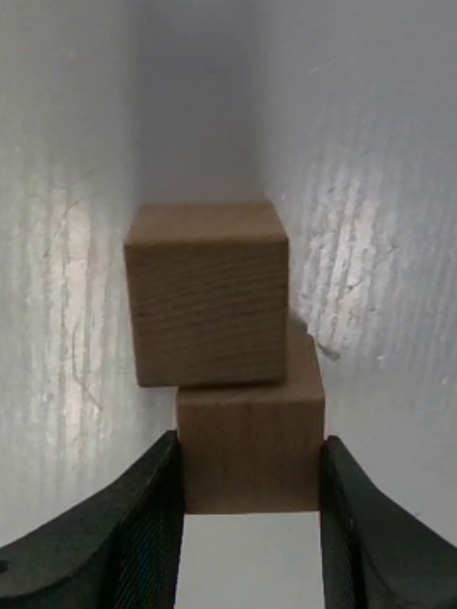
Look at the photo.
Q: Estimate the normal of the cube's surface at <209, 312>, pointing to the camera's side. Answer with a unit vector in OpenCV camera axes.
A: x=-0.02, y=0.38, z=-0.93
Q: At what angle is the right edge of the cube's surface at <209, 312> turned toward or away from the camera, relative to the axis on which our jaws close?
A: 3 deg away
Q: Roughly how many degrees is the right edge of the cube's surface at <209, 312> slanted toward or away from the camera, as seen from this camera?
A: 3 deg toward
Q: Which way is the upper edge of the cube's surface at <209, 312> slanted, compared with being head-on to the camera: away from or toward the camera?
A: toward
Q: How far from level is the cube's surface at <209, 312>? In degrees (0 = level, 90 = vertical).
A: 4 deg
